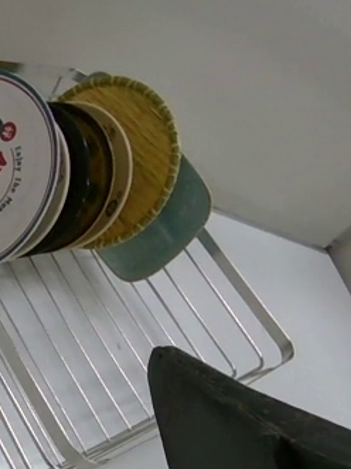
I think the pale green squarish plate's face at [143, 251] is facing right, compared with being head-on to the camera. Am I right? no
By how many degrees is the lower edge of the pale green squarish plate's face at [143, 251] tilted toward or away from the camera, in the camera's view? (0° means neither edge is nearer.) away by 4 deg
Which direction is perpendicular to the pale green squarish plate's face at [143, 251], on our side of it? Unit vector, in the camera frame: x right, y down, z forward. x=-0.29, y=0.04, z=-0.96
